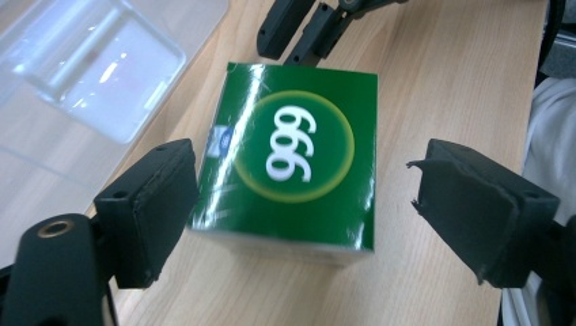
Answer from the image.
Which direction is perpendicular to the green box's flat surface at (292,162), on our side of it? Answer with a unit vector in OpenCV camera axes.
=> x=-0.05, y=-0.37, z=-0.93
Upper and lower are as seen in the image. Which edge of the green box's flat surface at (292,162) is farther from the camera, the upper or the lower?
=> Upper.
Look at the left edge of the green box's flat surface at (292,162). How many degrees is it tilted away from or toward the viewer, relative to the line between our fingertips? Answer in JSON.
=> {"direction": "away", "degrees": 3}
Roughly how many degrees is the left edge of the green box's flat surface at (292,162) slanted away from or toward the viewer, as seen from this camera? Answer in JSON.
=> {"direction": "away", "degrees": 2}
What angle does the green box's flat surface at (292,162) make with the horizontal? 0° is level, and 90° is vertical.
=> 1 deg.
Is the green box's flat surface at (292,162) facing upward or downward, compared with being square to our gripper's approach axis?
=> Up.
